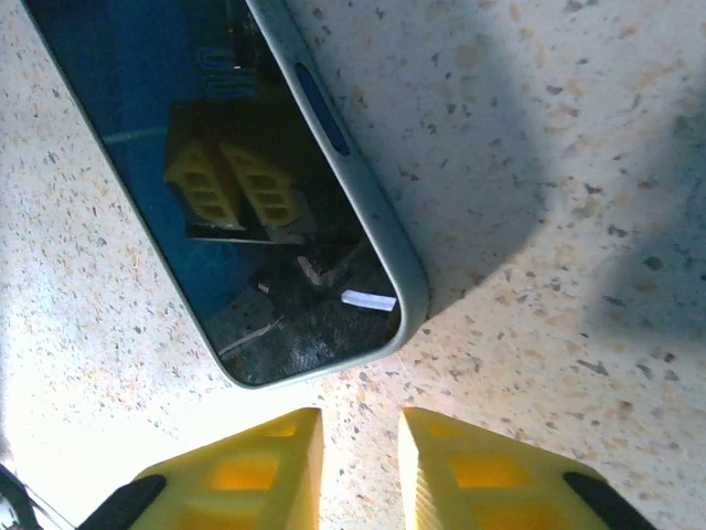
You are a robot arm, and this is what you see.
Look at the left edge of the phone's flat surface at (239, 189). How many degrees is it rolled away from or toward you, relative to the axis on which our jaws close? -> away by 30 deg
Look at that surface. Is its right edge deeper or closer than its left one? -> closer
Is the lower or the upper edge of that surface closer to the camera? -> upper
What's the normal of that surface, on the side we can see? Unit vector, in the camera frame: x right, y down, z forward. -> [-0.51, 0.28, -0.81]
